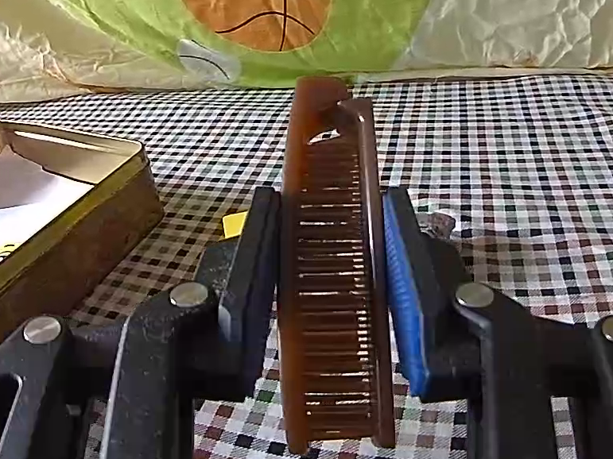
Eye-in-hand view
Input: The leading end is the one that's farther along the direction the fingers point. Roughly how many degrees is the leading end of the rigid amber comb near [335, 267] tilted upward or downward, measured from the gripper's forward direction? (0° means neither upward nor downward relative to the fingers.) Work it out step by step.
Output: Ends: upper [330, 77]; lower [339, 453]
Axis, lower to upper (right, down, forward): (0.00, -0.94, 0.34)
Fingers: (0.03, -0.54, 0.84)
Result: 37° upward.
